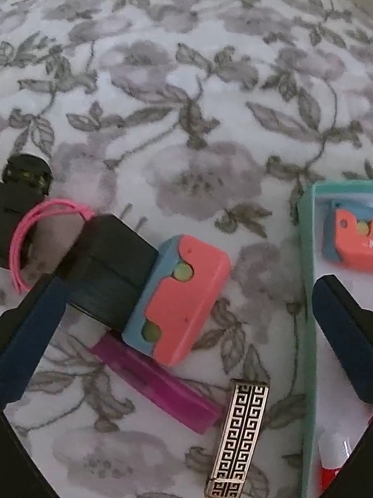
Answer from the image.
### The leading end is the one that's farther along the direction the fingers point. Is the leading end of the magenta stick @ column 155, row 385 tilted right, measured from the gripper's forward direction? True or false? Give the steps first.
Ends: left column 98, row 340; right column 216, row 424
Axis, right to left (right, down, forward): x=-0.80, y=-0.58, z=0.13
Fingers: x=-0.01, y=-0.44, z=0.90
Result: false

